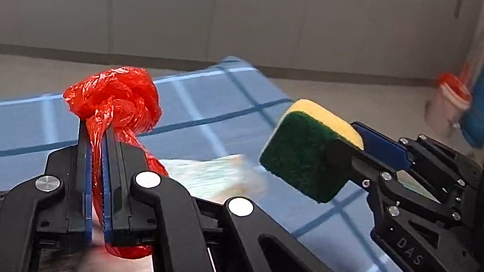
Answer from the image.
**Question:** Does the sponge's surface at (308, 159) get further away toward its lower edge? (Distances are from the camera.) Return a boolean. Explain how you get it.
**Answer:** Normal (right, down, forward): (-0.44, 0.13, -0.89)
Result: true

